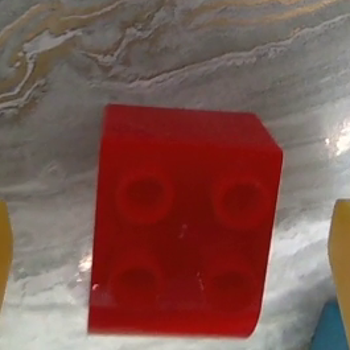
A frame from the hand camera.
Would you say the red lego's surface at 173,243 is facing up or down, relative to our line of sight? Down.
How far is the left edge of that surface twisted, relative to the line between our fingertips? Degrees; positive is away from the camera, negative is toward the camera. -6
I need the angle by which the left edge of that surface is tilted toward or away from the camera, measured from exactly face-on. 7° toward.
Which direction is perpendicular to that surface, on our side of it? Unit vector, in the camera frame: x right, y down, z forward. (0.12, 0.33, -0.94)
